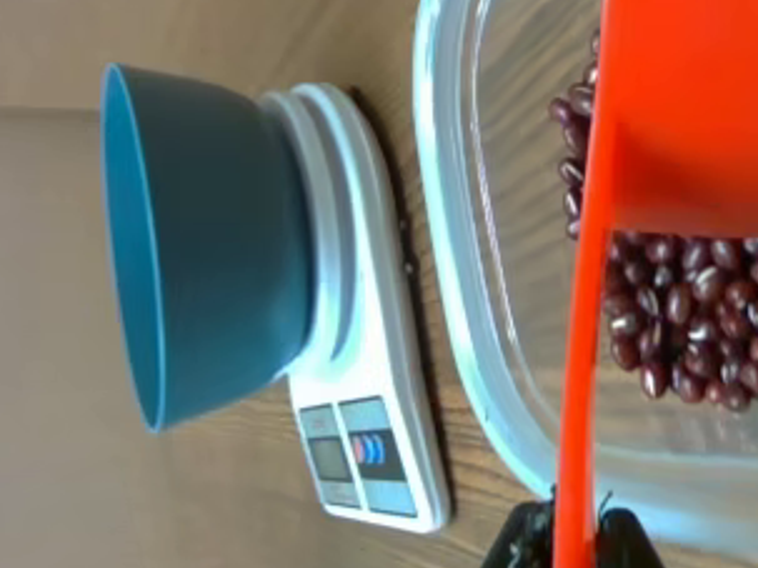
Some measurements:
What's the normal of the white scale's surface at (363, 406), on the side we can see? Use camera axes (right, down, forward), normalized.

(-0.90, 0.20, -0.38)

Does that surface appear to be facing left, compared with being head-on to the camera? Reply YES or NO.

YES

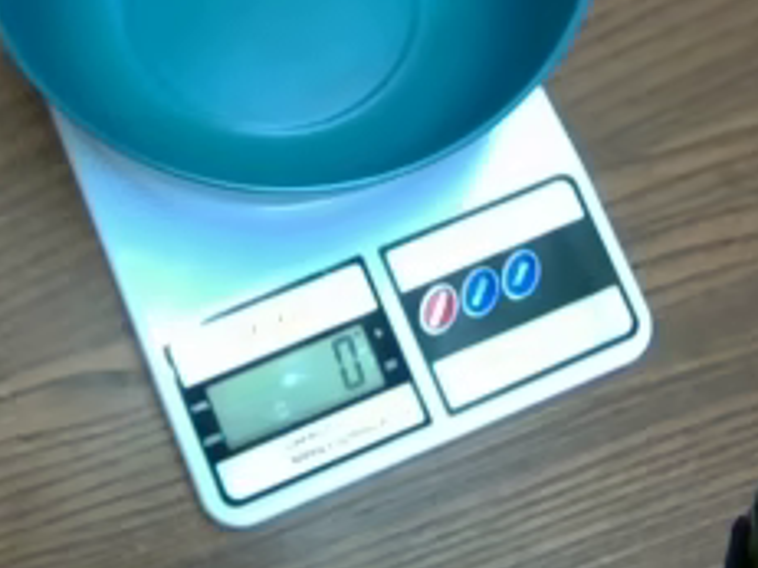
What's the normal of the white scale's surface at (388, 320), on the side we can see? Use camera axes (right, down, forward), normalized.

(0.18, -0.08, -0.98)

